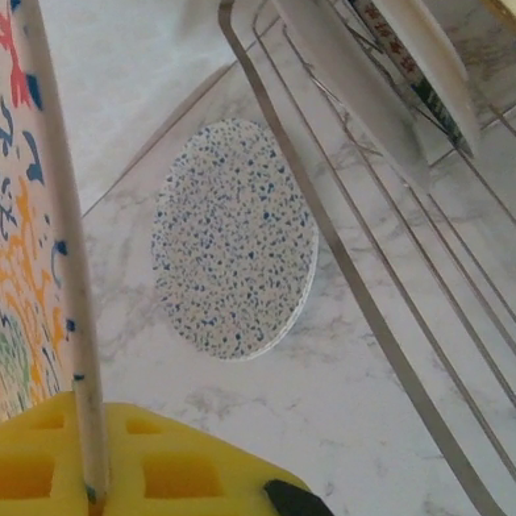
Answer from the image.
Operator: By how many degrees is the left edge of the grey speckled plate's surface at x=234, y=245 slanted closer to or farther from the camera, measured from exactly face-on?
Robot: 48 deg farther from the camera
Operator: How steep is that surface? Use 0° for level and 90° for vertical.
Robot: 0 deg
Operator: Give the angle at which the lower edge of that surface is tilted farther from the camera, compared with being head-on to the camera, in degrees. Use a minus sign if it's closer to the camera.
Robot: -3
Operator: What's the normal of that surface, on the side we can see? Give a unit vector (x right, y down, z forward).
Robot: (-0.72, -0.02, -0.70)
